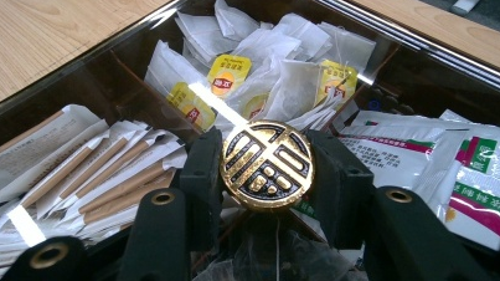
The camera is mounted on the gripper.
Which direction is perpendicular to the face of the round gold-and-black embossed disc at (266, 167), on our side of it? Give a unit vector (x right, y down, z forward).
x=-0.06, y=-0.51, z=-0.86
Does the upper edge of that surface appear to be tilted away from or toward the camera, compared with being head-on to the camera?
away
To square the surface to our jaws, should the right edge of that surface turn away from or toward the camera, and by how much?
turn it 6° away from the camera
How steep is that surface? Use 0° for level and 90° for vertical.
5°
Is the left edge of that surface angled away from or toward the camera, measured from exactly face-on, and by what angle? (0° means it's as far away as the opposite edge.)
0°
